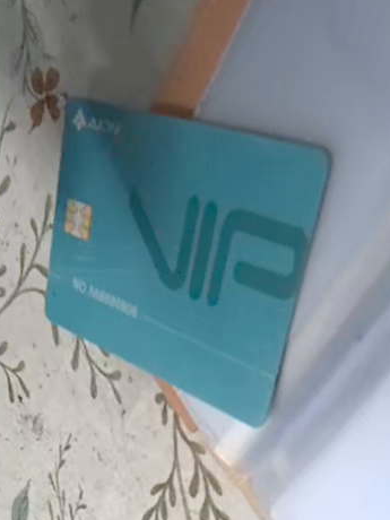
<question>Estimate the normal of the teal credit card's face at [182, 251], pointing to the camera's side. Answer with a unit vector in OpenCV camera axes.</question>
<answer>x=-0.66, y=-0.07, z=-0.75</answer>
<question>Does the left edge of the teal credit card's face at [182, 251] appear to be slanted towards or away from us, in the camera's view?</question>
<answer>Away from us</answer>
